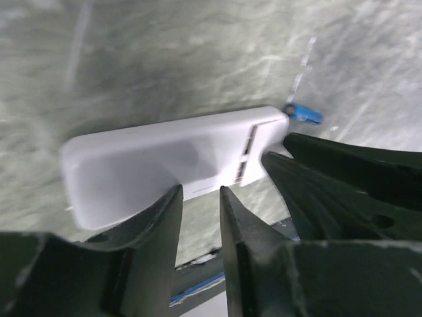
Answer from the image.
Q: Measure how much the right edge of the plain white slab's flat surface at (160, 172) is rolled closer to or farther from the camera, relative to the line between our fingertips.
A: 33° farther.
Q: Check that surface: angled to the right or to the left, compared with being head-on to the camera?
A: Right.
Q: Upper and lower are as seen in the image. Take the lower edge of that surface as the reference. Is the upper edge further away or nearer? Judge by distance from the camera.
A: Nearer.
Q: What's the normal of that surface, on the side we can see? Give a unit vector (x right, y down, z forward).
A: [0.53, 0.57, -0.63]
